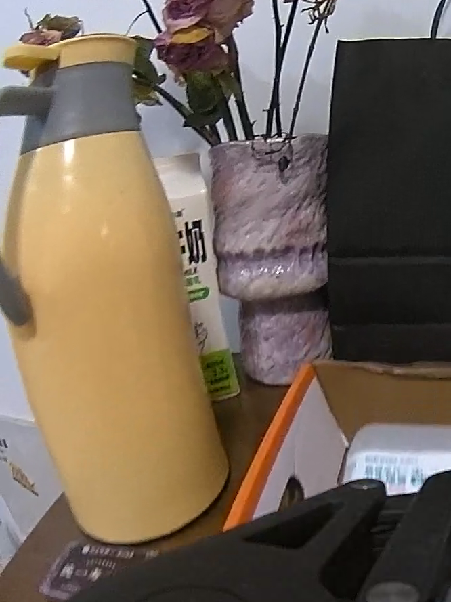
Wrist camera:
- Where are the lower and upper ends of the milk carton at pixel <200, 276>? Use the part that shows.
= <229, 398> and <185, 151>
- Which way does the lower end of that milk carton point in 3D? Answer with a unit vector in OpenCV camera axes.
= [0.21, 0.95, 0.22]
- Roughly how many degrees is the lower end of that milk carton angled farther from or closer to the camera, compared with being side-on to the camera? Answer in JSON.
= {"direction": "farther", "degrees": 10}
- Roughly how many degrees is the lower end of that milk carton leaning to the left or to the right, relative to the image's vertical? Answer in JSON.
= {"direction": "right", "degrees": 10}
